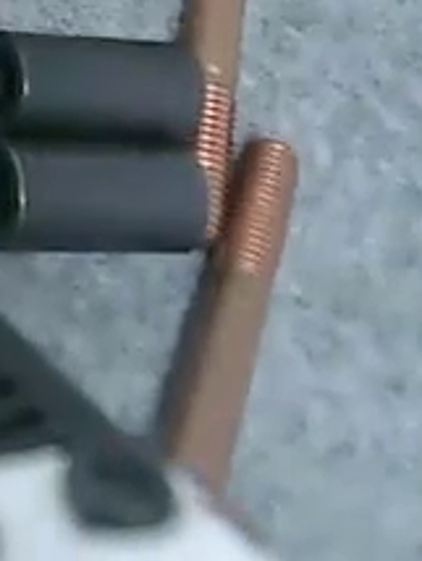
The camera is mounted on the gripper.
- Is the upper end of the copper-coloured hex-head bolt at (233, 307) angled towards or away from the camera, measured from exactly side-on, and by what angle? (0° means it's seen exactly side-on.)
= Away by 28 degrees
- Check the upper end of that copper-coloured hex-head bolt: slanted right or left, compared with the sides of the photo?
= Right
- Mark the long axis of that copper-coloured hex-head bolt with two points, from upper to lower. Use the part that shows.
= (281, 143) and (183, 478)
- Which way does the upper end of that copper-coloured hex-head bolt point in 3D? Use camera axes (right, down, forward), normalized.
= x=0.29, y=-0.83, z=0.48
